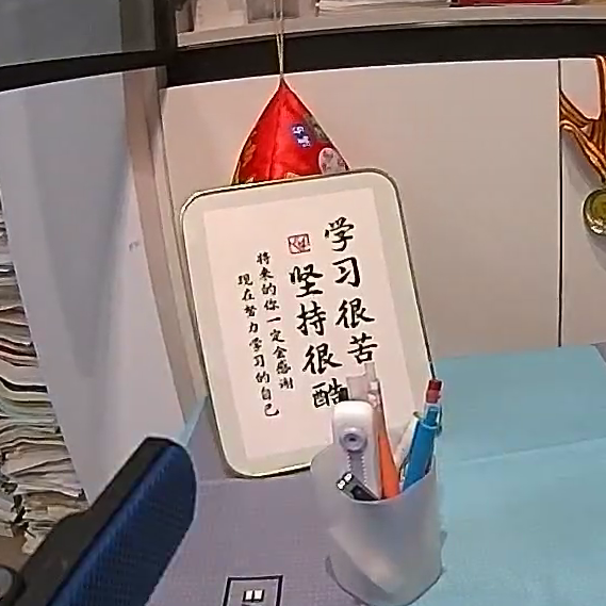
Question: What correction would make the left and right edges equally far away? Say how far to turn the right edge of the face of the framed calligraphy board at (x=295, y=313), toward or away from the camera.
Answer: turn it 4 degrees toward the camera

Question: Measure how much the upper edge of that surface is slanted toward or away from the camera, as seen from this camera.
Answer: 4 degrees away from the camera

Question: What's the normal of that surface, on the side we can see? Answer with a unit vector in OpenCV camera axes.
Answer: (0.09, -0.08, -0.99)

